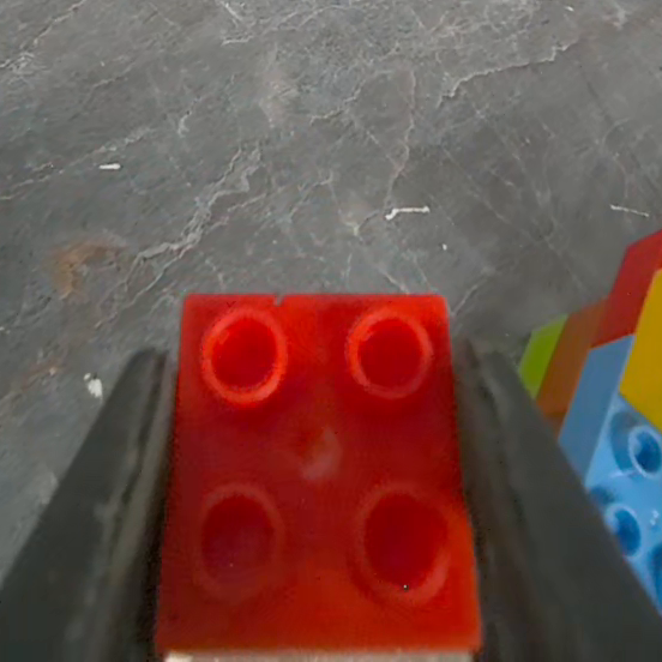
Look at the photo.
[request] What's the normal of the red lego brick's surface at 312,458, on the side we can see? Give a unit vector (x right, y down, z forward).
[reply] x=0.04, y=-0.31, z=-0.95
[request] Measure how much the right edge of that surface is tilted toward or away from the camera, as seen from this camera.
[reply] 1 degree away from the camera
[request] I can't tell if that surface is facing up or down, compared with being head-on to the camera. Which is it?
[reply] Up
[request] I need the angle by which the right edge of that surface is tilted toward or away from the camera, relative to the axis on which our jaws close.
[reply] 1 degree away from the camera
